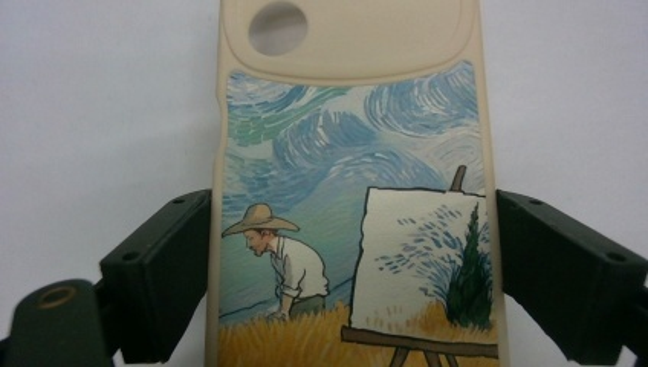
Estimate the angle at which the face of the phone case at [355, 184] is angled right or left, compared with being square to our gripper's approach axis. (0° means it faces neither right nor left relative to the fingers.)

1 degree left.

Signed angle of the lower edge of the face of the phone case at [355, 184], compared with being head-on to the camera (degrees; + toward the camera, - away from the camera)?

10

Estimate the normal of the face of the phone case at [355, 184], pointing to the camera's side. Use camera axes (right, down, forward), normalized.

[-0.02, -0.17, -0.99]

